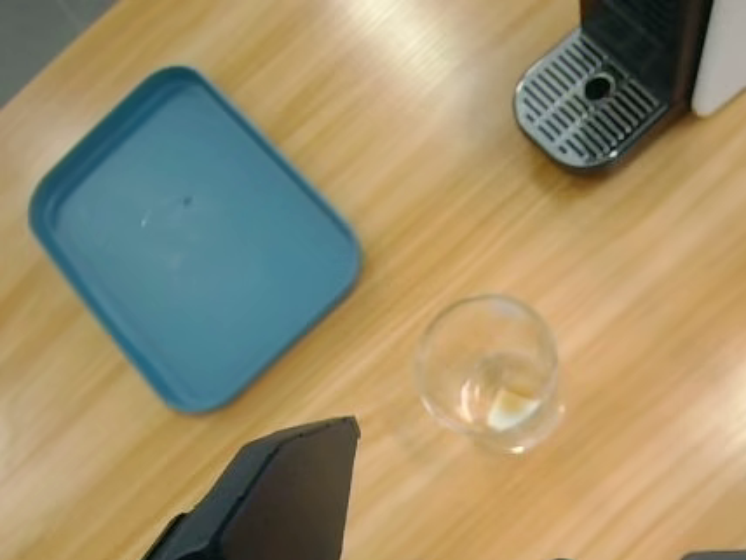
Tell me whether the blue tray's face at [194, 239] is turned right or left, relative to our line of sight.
left
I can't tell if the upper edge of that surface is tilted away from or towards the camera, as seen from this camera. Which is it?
away
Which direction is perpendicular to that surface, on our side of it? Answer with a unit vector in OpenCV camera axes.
(-0.39, -0.39, -0.84)
